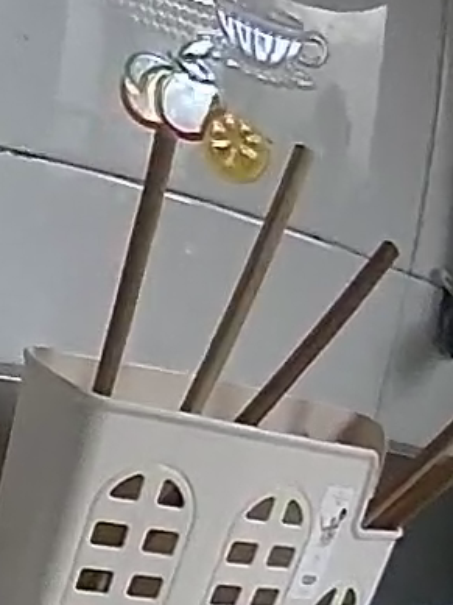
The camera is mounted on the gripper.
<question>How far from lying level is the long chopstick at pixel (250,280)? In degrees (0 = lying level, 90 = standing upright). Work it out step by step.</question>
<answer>Ends: upper (305,145); lower (188,414)
Axis, lower to upper (right, down, forward): x=0.45, y=-0.89, z=0.01
Up: x=0.27, y=-0.96, z=-0.08
Result: 78 degrees</answer>
